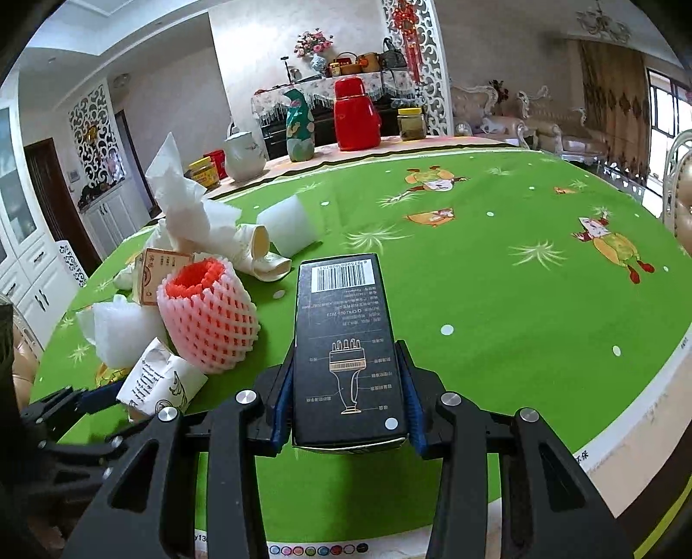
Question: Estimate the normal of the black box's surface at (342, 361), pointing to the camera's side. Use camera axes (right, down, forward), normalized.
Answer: [-0.12, -0.63, -0.77]

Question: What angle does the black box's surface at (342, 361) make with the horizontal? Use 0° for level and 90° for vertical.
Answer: 13°

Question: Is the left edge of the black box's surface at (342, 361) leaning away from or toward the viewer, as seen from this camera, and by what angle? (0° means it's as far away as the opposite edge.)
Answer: 8° away

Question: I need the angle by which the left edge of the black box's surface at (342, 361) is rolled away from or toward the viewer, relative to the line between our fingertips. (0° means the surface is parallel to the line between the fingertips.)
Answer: 6° away

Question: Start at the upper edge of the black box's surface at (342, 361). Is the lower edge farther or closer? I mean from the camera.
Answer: closer

